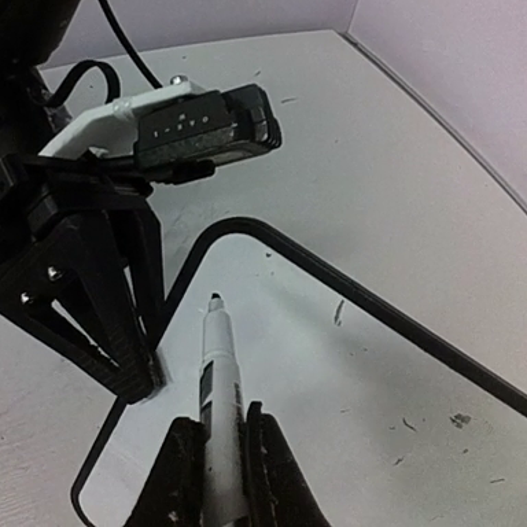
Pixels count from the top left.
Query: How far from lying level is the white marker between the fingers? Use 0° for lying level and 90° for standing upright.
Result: 28°
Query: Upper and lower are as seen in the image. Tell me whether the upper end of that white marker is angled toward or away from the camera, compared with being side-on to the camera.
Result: away from the camera
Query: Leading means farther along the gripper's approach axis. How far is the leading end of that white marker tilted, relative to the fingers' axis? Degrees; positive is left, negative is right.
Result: 1
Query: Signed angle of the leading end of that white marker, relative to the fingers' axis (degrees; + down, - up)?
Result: 7
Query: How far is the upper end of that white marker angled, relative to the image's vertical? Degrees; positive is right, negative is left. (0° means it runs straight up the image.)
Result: -2
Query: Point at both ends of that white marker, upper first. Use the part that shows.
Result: (218, 294) and (224, 526)
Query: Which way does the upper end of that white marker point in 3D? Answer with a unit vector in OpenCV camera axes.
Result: x=-0.10, y=-0.46, z=0.88
